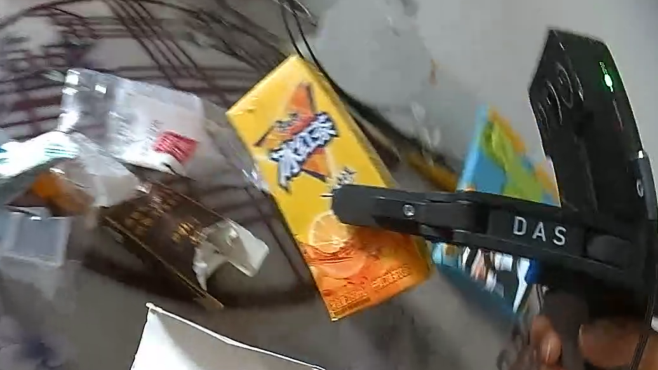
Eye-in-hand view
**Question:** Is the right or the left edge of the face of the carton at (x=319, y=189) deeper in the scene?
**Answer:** the left edge

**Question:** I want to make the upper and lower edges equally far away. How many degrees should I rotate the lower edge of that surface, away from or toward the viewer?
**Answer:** turn it 3 degrees away from the viewer

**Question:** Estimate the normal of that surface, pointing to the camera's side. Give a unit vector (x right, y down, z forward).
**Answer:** x=-0.33, y=-0.06, z=-0.94

